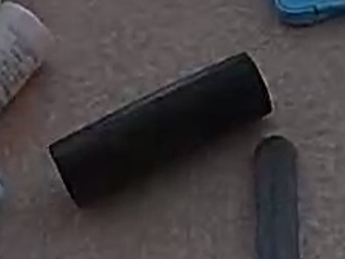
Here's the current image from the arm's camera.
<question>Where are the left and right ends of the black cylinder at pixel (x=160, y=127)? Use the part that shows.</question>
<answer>(x=60, y=181) and (x=262, y=77)</answer>
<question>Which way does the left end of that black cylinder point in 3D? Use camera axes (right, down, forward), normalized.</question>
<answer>x=-0.89, y=0.45, z=-0.10</answer>
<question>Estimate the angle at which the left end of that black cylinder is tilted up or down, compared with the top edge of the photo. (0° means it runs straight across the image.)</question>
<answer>Down by 27°</answer>
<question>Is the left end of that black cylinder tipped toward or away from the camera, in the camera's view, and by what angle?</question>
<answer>Toward by 5°</answer>
